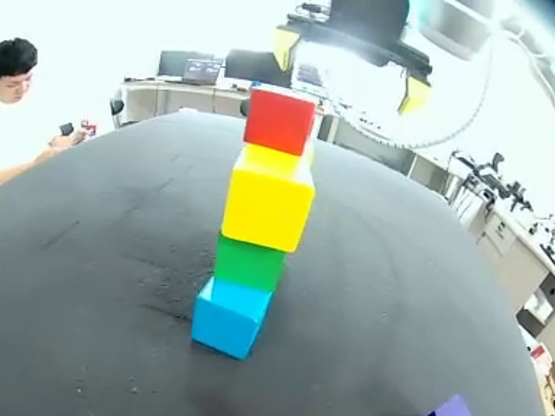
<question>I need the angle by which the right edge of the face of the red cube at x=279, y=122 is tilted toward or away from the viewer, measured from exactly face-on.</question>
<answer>Toward the viewer by 5 deg</answer>
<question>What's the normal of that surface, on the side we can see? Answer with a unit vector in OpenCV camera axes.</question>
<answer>[-0.10, 0.36, -0.93]</answer>
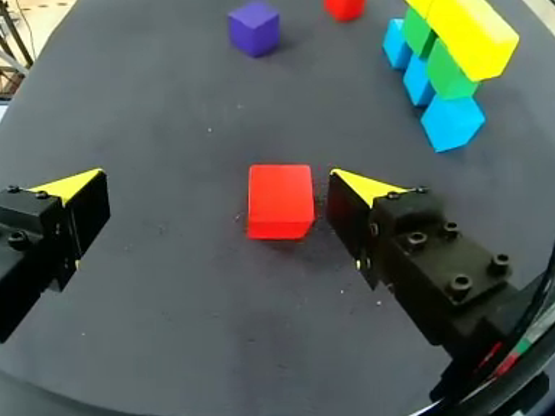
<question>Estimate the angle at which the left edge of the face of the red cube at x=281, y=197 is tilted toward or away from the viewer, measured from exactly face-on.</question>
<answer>Toward the viewer by 5 deg</answer>
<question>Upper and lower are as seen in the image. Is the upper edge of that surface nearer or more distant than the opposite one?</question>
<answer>More distant</answer>
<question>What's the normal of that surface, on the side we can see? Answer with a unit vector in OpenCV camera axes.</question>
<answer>[0.06, -0.35, -0.94]</answer>
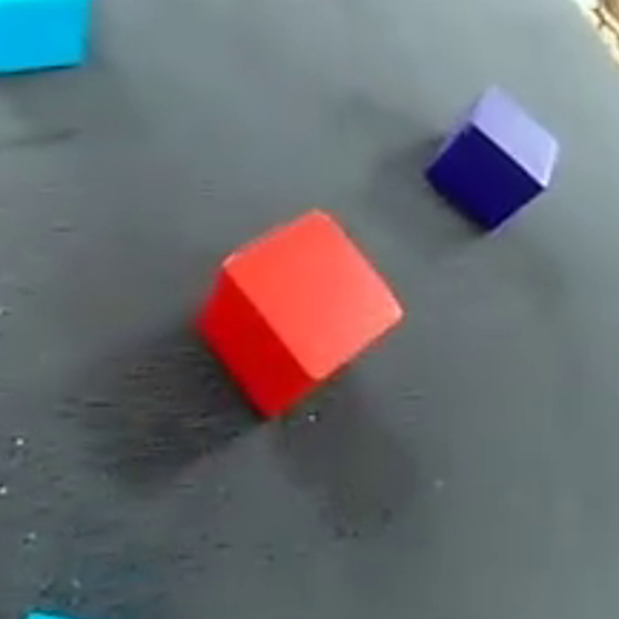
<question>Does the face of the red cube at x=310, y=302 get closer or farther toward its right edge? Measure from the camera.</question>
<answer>Farther</answer>
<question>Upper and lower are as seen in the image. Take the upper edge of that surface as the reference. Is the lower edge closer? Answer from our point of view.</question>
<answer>Yes</answer>
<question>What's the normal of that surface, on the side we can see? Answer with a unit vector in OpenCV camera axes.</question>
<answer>[0.38, -0.42, -0.82]</answer>
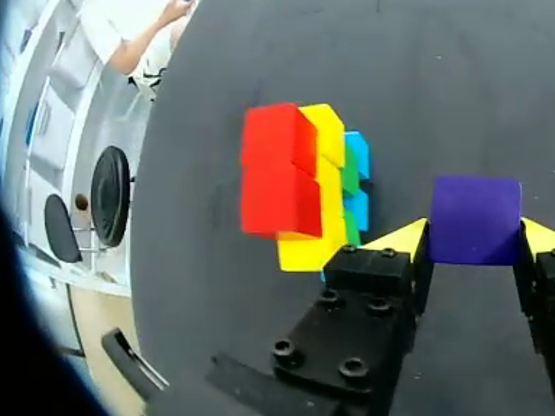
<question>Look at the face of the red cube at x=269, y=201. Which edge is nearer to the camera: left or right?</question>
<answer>The right edge</answer>
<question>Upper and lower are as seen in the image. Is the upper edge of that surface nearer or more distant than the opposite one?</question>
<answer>More distant</answer>
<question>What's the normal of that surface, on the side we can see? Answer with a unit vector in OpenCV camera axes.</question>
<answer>[-0.46, -0.19, -0.87]</answer>
